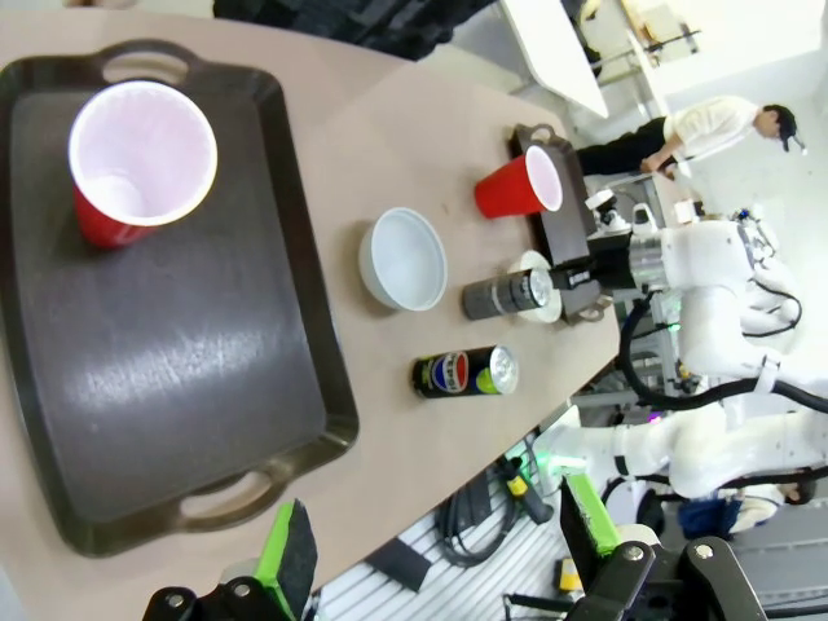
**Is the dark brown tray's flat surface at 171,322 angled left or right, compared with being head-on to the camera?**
Right.

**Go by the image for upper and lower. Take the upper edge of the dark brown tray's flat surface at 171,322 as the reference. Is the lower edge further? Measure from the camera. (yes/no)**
No.

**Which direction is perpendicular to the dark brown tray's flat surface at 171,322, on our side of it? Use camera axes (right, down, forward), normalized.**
[0.73, -0.17, -0.67]

